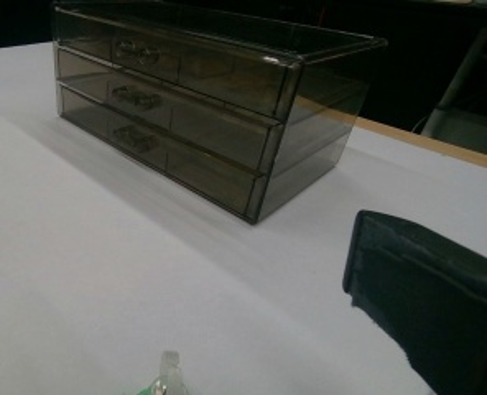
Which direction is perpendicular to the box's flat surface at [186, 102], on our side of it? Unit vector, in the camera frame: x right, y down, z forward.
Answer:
(-0.53, 0.33, -0.78)
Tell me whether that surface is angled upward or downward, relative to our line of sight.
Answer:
down
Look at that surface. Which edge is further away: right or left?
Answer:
left
